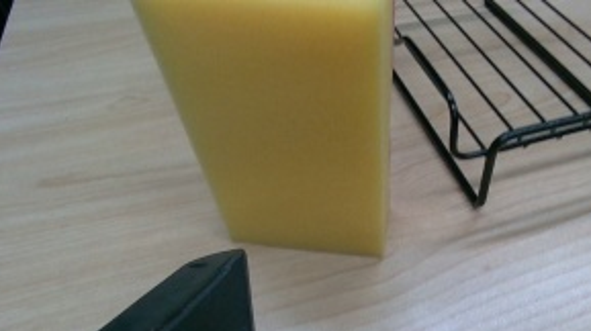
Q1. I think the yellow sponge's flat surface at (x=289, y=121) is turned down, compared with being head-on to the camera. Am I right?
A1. Yes.

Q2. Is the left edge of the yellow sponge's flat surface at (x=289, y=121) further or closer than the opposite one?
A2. Further.

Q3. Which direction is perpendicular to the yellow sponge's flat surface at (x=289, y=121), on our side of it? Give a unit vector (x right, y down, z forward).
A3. x=-0.26, y=0.67, z=-0.70

